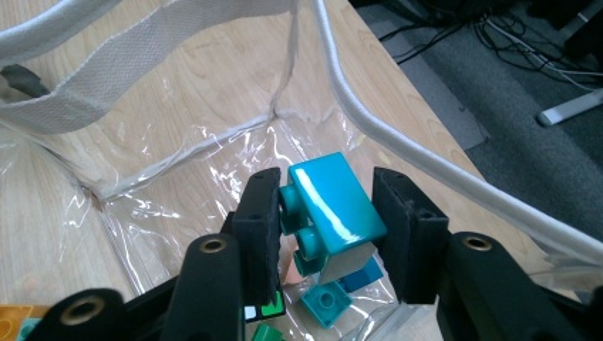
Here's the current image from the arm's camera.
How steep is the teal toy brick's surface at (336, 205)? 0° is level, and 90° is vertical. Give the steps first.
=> Normal (right, down, forward): (0.08, -0.59, -0.81)
Up: (0.16, -0.42, -0.89)
Result: 12°
